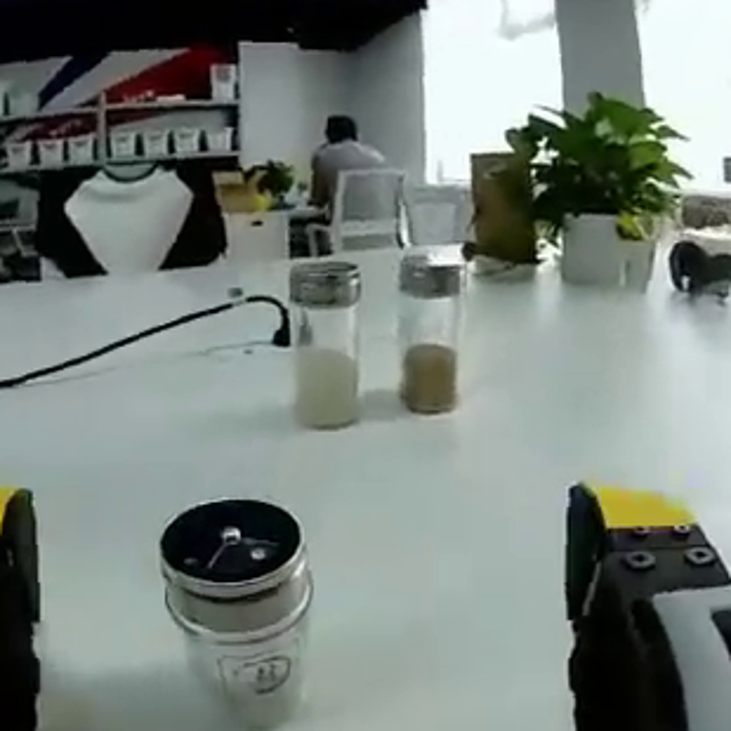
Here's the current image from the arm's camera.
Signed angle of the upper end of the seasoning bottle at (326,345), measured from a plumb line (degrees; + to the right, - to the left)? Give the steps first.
Ends: upper (323,262); lower (328,428)
Axis, lower to upper (right, down, forward): (-0.01, -0.93, -0.38)
Up: (0.01, -0.93, -0.37)
Result: -1

